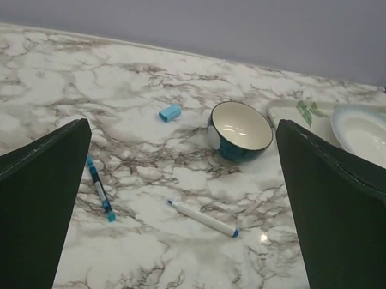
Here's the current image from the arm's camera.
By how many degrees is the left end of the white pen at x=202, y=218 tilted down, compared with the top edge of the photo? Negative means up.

-25

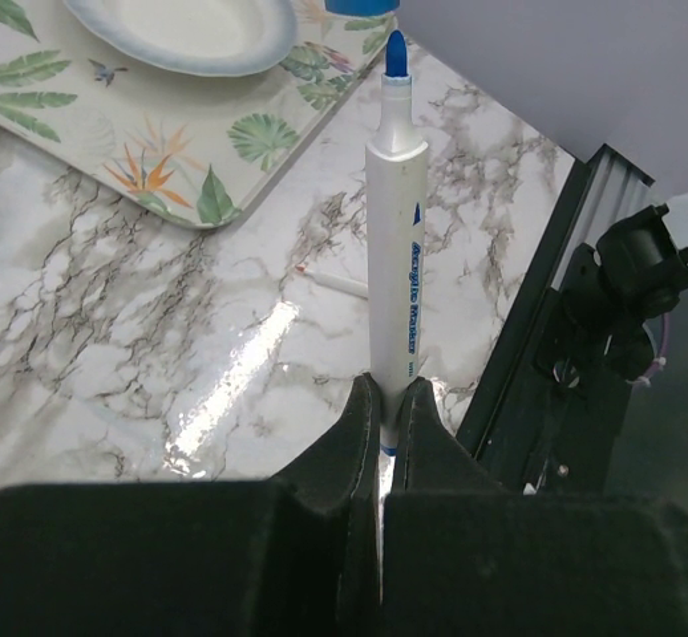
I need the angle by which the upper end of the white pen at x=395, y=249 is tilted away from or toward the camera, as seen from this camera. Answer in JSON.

{"direction": "toward", "degrees": 38}

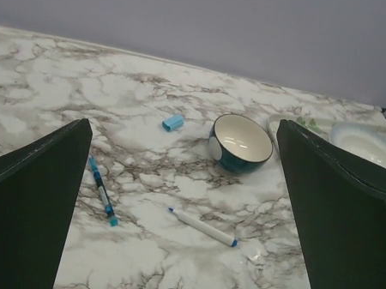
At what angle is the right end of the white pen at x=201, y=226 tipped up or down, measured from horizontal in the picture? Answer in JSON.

{"direction": "down", "degrees": 27}

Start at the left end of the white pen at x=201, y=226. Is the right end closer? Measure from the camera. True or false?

False.

